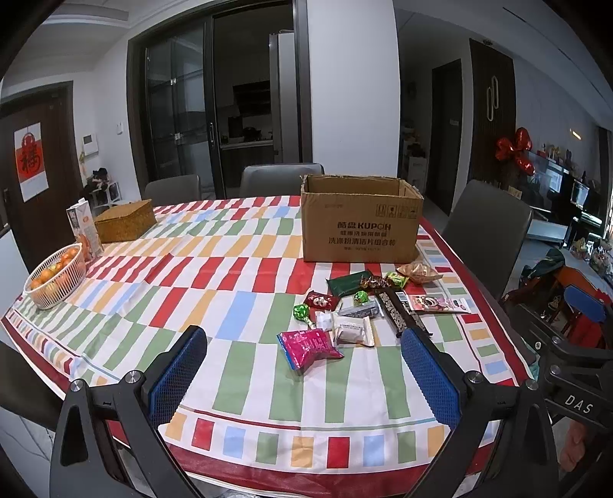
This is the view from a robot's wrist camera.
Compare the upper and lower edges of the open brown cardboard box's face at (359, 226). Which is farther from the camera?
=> The lower edge
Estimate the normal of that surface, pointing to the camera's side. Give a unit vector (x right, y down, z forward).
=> (-0.08, 0.54, -0.84)
